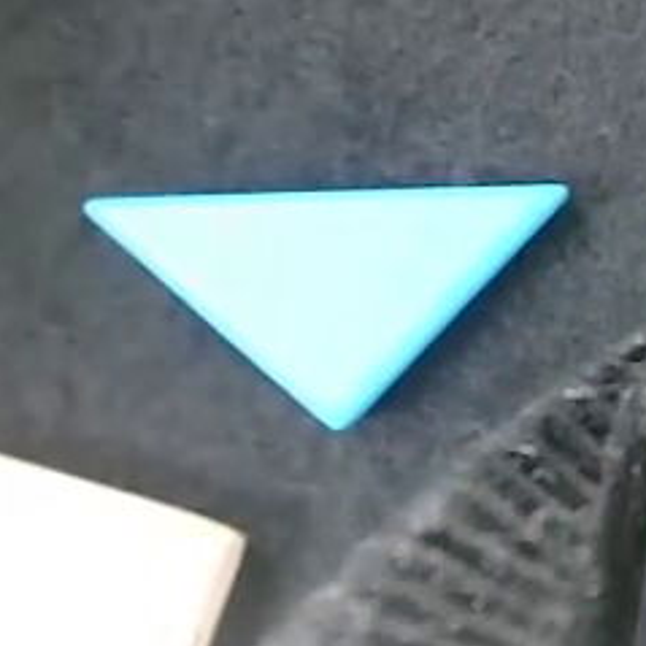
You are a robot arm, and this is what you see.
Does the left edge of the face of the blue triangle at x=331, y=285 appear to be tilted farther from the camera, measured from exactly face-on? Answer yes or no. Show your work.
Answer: Normal (right, down, forward): [-0.22, 0.02, -0.97]
Result: Yes
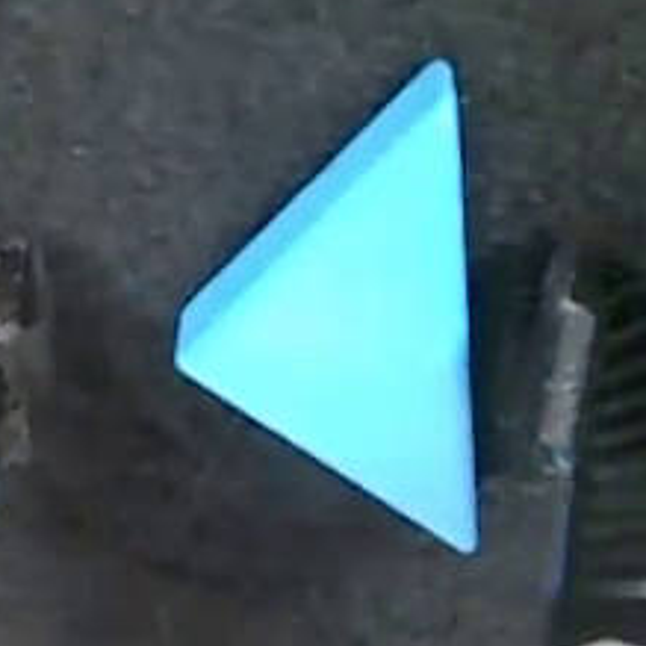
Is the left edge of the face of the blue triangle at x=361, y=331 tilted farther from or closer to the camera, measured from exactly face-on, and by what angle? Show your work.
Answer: Normal (right, down, forward): [-0.08, 0.57, -0.81]
Result: 4 degrees farther
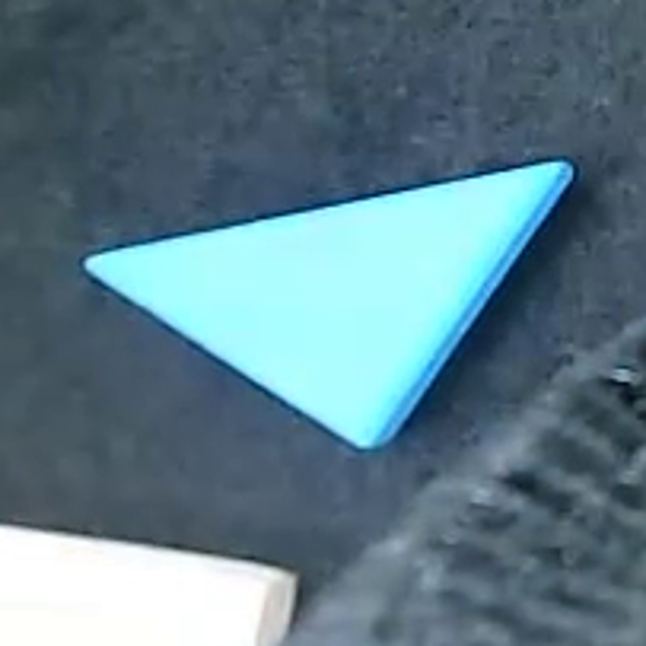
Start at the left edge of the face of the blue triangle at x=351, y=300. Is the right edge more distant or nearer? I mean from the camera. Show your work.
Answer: Normal (right, down, forward): [-0.32, -0.04, -0.95]
Result: Nearer
